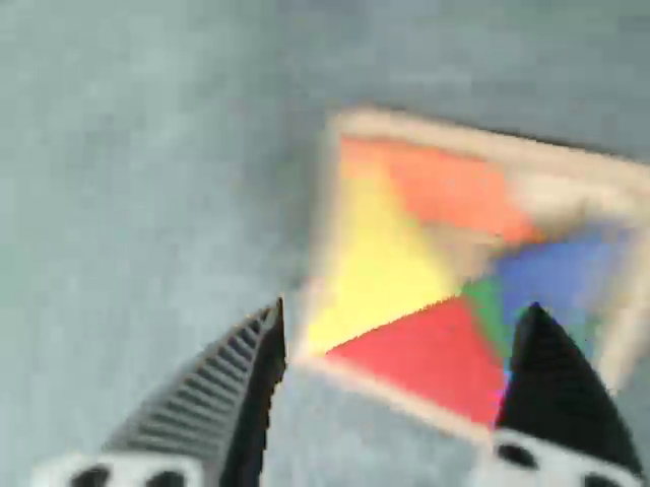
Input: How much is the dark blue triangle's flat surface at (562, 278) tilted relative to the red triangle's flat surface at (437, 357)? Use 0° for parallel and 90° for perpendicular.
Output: 6 degrees
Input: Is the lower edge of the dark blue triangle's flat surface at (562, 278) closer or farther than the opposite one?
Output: farther
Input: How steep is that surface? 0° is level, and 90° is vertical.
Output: 6 degrees
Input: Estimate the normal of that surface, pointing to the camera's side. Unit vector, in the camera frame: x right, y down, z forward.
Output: x=-0.26, y=0.17, z=-0.95
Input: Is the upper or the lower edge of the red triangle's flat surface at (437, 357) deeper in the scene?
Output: lower
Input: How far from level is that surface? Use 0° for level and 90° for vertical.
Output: 3 degrees
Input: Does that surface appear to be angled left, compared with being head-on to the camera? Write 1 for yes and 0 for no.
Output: 1
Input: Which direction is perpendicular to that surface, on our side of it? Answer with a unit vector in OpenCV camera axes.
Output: x=-0.35, y=0.19, z=-0.92
